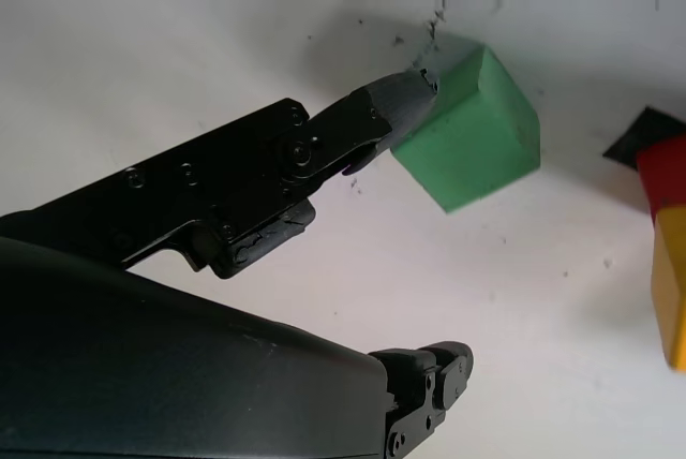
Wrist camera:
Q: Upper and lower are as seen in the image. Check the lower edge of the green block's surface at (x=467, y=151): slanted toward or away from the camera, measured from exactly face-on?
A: Away
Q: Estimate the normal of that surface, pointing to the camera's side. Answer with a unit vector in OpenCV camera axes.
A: [-0.24, 0.66, -0.71]
